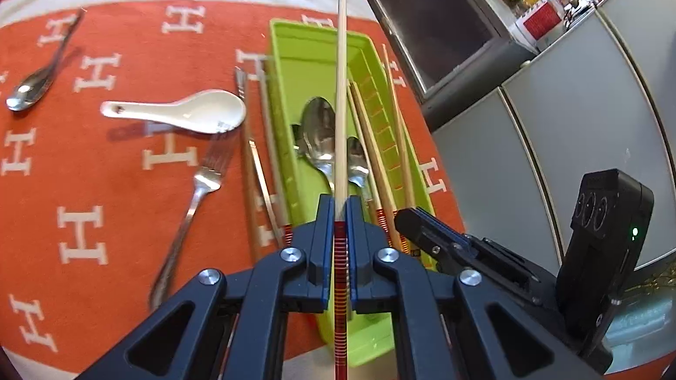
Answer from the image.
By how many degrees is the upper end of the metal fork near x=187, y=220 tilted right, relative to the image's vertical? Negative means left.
23
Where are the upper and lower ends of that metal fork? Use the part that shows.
x=232, y=131 and x=153, y=311
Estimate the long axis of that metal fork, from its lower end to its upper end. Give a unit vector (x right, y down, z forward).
[0.24, -0.89, 0.40]
